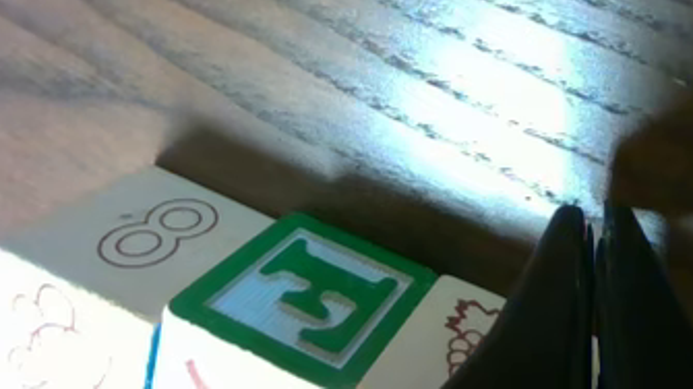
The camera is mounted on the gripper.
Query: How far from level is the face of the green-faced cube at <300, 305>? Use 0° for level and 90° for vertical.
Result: 87°
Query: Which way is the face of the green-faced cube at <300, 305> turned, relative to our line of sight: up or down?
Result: Up
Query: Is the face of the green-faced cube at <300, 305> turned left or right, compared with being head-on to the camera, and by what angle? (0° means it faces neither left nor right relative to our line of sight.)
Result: Right by 5°
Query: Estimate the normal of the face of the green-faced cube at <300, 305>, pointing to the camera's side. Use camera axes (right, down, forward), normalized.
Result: [0.10, -0.81, -0.58]
